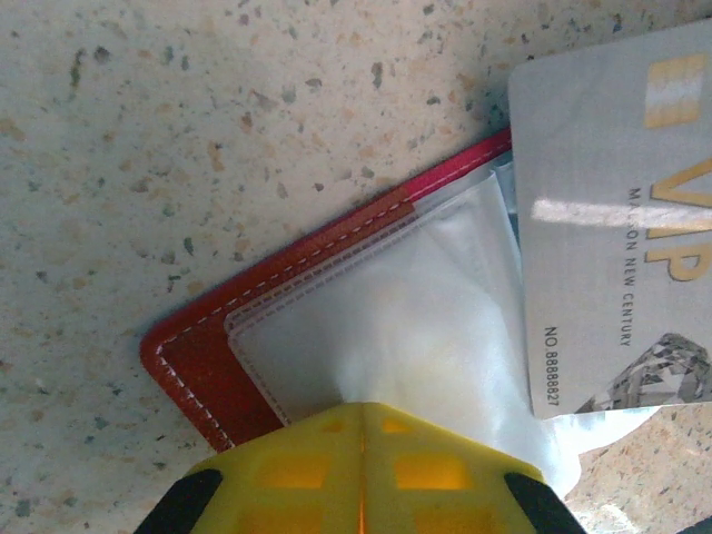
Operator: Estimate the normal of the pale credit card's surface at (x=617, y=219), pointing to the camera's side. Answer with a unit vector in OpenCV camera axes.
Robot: [-0.09, 0.45, -0.89]
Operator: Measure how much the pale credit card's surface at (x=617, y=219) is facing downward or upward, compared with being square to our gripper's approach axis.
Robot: 0°
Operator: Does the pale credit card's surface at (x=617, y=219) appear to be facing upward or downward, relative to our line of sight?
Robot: Downward
